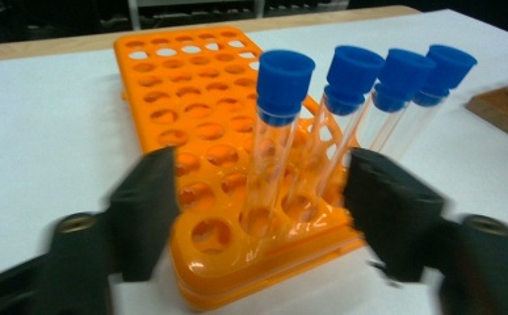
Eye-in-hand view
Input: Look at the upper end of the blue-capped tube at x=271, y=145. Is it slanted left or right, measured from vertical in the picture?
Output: Right.
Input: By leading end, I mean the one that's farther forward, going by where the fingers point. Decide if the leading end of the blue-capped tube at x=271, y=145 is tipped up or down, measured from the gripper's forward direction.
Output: Down.
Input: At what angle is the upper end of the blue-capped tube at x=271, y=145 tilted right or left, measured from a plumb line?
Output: 1° left.
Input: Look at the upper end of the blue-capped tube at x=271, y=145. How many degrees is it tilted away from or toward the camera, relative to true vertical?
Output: 1° toward.
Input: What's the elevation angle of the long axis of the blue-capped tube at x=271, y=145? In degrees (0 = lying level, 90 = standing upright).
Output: 89°.
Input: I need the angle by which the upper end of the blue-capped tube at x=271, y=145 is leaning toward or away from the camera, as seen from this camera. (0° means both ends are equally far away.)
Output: 48° toward.
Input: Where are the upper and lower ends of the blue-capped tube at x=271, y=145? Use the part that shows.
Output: x=289, y=51 and x=254, y=236
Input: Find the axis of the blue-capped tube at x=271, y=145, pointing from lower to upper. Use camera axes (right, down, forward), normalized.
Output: x=0.10, y=-0.70, z=-0.71
